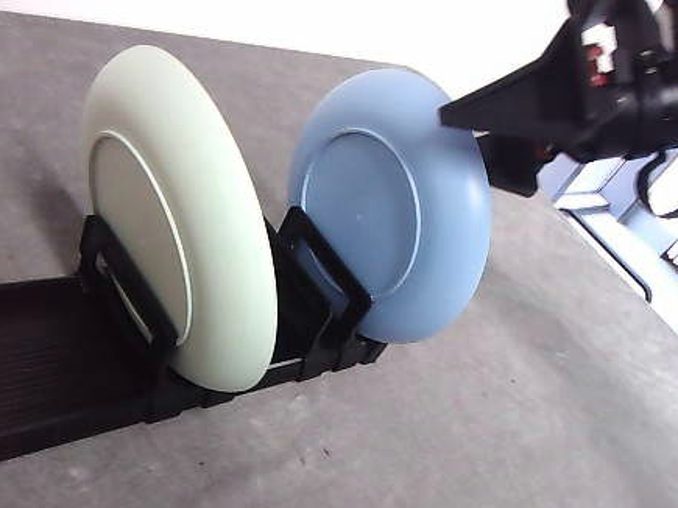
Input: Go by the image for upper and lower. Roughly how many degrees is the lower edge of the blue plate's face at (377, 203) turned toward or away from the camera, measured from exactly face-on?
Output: away by 7°
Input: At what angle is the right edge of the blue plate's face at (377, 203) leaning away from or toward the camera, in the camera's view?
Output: toward by 46°
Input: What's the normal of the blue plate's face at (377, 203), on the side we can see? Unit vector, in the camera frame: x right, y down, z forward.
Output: (-0.76, 0.13, -0.64)
